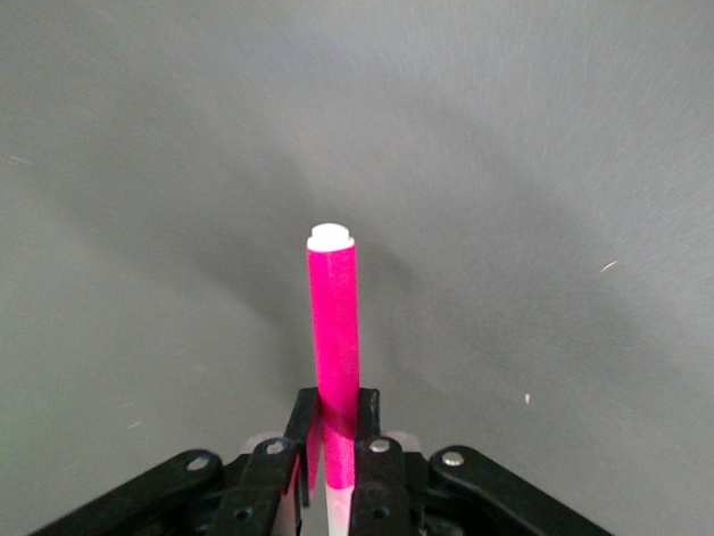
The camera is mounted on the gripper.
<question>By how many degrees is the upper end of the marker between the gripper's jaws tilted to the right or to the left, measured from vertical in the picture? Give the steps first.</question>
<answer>Ends: upper (332, 223); lower (342, 535)
Result: left by 2°</answer>
